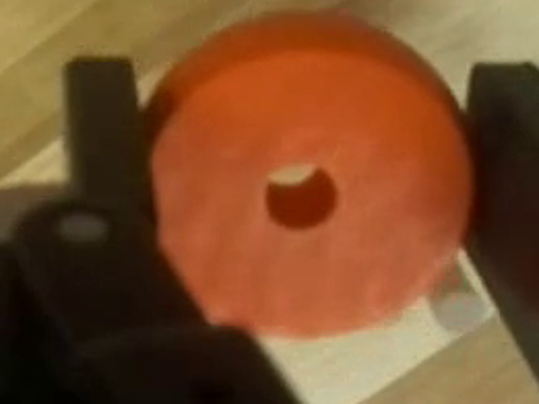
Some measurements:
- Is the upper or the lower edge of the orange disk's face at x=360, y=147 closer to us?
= upper
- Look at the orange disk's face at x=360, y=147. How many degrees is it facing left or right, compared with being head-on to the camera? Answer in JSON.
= {"direction": "right", "degrees": 10}
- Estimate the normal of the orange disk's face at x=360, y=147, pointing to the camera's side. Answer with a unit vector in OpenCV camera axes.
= [0.10, 0.36, -0.93]
